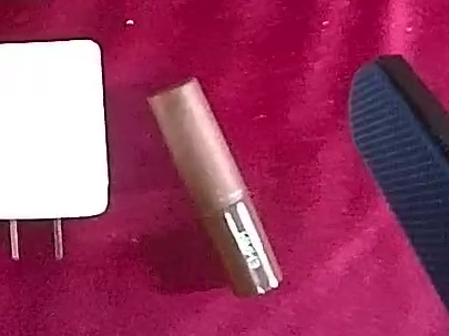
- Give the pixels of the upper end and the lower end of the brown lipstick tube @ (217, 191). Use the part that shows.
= (172, 86) and (262, 295)
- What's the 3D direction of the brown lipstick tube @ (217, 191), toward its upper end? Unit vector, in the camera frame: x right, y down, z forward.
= [-0.39, -0.90, -0.20]
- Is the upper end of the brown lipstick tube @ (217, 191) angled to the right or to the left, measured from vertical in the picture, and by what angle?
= 23° to the left
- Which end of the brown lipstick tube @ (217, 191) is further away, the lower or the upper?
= The lower end
